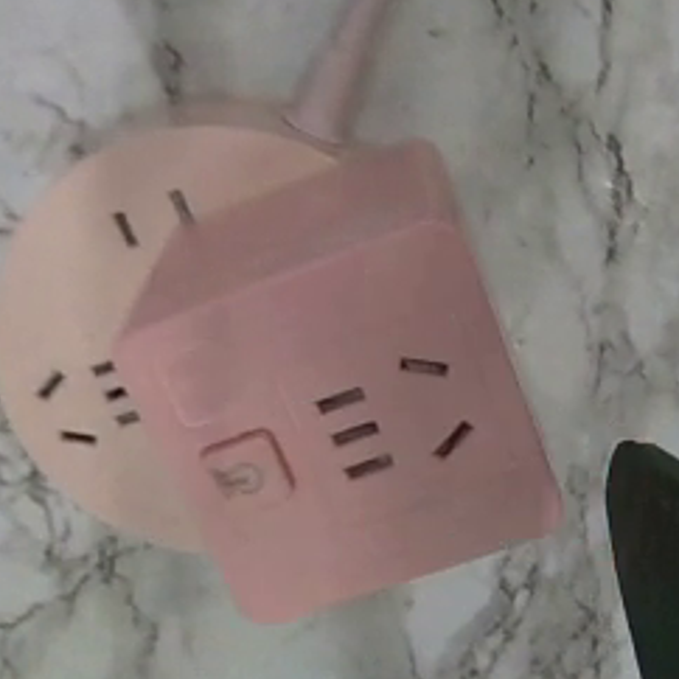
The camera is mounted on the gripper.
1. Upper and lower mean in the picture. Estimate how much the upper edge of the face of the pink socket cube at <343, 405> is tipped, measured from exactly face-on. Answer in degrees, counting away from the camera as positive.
-23
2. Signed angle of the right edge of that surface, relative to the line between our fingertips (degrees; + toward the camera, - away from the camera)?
2
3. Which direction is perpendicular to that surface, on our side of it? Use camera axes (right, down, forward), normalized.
[-0.02, 0.34, -0.94]
